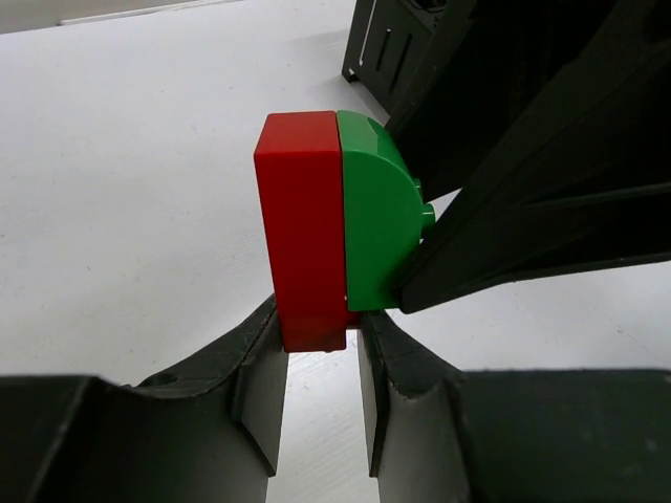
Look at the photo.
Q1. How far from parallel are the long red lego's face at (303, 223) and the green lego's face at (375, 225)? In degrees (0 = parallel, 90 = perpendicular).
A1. 1 degree

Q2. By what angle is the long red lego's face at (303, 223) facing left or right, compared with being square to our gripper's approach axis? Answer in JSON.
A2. {"direction": "right", "degrees": 3}

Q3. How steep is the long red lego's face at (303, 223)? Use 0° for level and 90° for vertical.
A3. 66 degrees

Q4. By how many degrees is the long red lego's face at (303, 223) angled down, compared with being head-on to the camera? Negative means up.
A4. 32

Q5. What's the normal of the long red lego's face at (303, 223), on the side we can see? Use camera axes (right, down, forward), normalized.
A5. (0.05, 0.58, -0.81)

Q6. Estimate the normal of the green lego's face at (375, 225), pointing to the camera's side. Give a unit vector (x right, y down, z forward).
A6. (0.05, 0.56, -0.82)

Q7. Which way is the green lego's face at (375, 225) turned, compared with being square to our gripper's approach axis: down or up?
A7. Up

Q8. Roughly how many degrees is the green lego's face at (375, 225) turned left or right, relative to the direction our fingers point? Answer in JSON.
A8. {"direction": "right", "degrees": 4}

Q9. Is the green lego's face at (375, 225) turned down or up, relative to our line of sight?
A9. Down

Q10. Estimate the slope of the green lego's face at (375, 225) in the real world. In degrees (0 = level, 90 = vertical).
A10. 65 degrees

